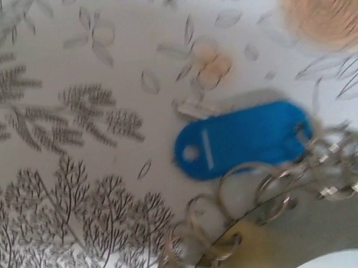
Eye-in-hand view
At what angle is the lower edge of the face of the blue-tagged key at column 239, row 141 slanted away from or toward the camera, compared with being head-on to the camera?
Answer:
0 deg
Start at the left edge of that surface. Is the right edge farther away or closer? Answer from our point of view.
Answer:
farther away
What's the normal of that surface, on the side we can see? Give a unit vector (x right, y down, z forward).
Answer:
[0.19, -0.03, -0.98]
